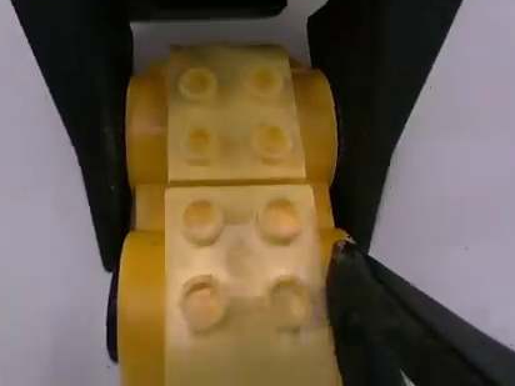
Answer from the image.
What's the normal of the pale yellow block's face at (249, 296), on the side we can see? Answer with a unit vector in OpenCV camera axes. (0.10, -0.20, -0.98)
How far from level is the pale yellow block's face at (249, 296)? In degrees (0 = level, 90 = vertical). 8°.
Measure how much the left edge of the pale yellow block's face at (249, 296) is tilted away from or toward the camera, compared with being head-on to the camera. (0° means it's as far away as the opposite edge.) 5° toward.
